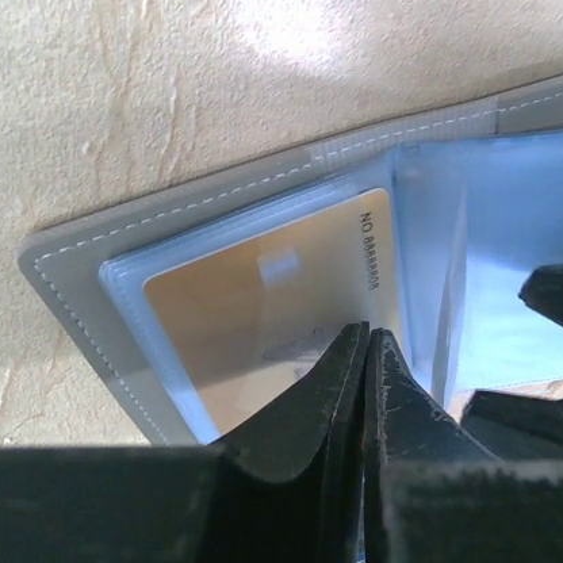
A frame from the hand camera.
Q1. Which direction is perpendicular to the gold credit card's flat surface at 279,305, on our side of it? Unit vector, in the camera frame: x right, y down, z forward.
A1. x=0.33, y=0.61, z=-0.72

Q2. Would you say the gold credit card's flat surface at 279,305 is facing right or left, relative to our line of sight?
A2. right

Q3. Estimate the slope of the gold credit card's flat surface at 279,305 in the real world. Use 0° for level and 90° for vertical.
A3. 5°

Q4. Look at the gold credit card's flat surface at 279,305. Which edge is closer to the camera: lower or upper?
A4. upper

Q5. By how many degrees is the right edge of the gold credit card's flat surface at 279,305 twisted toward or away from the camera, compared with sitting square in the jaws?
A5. 28° away

